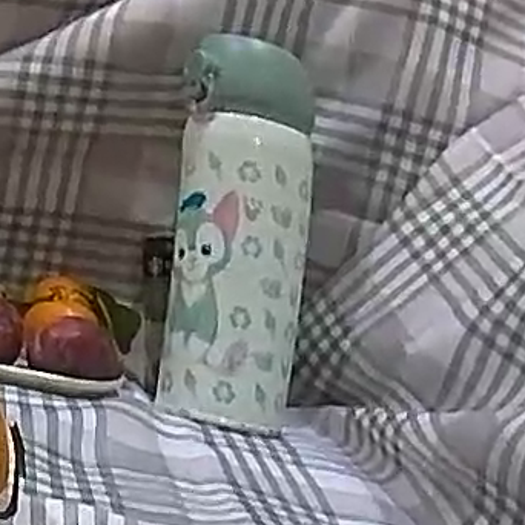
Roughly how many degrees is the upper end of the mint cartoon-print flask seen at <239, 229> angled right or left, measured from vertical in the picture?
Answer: Right by 5°.
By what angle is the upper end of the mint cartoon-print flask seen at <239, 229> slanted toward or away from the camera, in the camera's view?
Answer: Away from the camera by 6°.
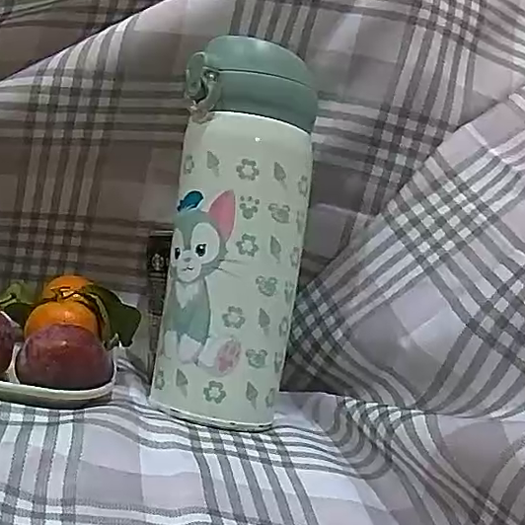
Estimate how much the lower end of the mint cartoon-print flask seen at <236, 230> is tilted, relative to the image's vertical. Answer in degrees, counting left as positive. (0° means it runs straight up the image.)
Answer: 6
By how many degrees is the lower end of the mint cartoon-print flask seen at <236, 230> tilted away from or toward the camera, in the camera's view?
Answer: Toward the camera by 6°.
